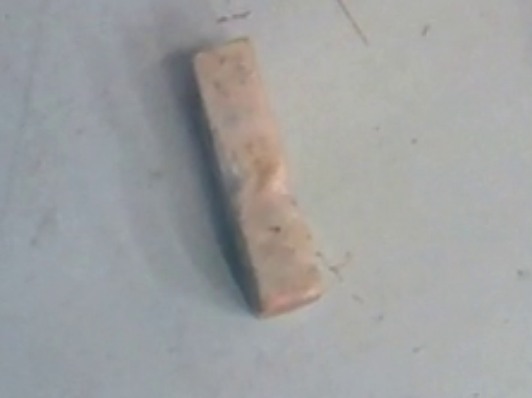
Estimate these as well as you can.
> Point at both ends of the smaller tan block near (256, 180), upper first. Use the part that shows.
(219, 44) and (290, 311)
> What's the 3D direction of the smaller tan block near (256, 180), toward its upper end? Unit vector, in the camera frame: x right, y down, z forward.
[-0.29, -0.94, 0.18]
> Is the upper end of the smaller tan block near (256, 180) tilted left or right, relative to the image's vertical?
left
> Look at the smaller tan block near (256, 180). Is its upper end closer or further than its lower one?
further
